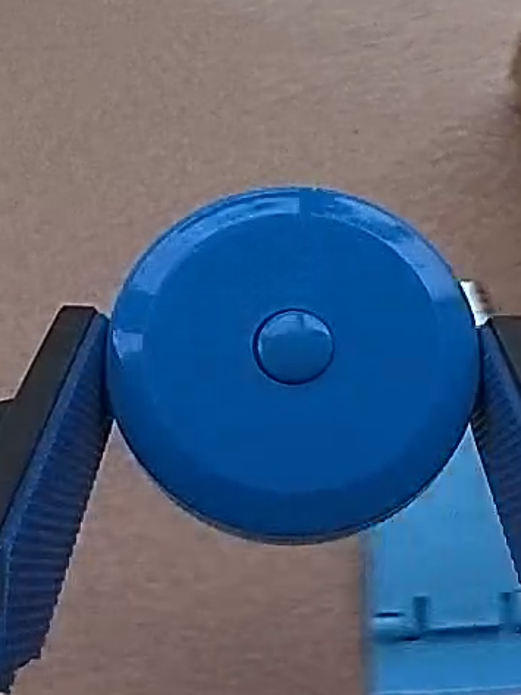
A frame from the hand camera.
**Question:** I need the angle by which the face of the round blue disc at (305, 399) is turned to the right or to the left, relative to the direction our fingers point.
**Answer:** 0 degrees.

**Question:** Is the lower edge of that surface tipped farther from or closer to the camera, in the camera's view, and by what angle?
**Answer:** Closer to the camera by 2 degrees.

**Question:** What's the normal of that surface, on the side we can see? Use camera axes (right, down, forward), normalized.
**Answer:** x=-0.02, y=-0.09, z=-1.00

